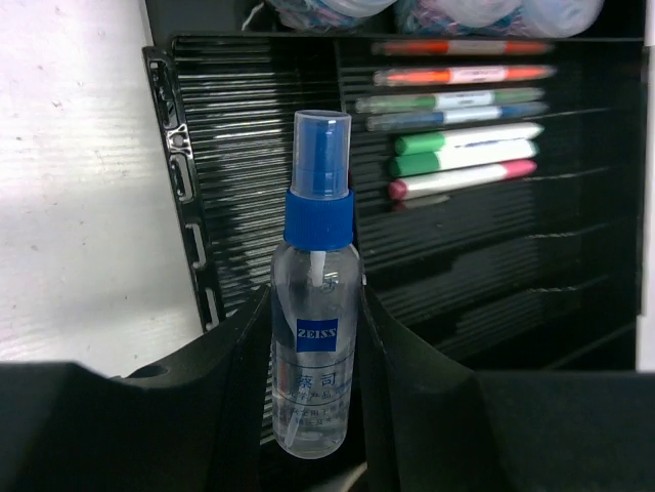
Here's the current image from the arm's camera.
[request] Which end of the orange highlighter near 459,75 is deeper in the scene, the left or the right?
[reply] the right end
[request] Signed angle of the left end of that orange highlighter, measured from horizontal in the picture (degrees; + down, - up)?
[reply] 3
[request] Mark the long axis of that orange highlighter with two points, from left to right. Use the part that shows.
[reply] 374,79 and 554,71
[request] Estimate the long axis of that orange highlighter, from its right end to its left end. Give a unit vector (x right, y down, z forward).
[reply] [-0.90, 0.21, -0.39]
